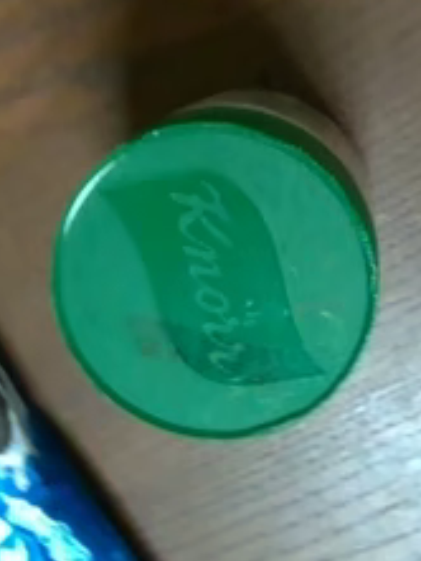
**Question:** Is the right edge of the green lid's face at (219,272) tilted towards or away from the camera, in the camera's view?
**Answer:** Towards the camera

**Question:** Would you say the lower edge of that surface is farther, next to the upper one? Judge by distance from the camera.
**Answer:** Yes

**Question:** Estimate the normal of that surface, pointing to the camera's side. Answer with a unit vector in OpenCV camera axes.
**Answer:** (-0.16, 0.31, -0.94)

